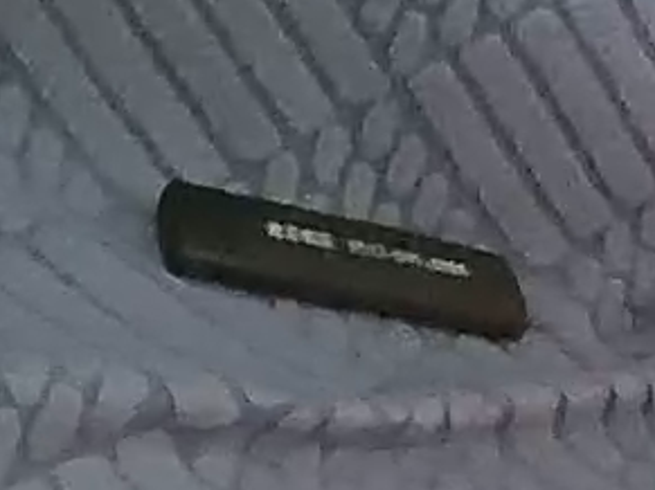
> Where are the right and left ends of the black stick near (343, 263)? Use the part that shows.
(533, 305) and (151, 225)
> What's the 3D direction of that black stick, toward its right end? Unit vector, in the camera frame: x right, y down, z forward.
x=0.86, y=0.18, z=0.48
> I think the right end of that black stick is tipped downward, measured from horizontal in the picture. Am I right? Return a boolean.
true
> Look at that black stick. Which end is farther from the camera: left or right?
right
